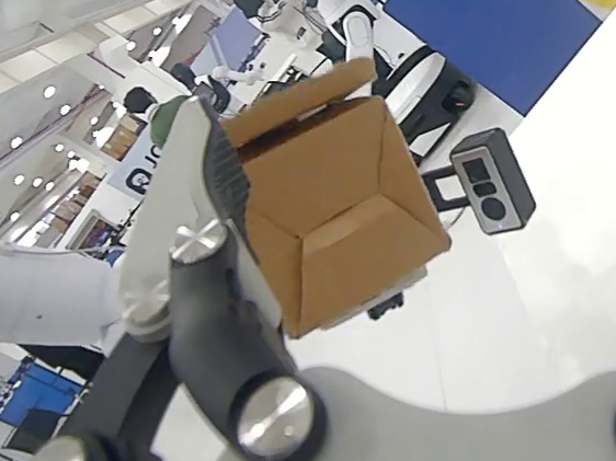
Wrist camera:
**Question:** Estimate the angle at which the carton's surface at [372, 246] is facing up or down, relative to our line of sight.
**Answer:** Down by 19 degrees

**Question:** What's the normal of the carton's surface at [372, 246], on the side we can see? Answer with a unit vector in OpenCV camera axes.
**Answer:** (0.05, 0.29, -0.96)

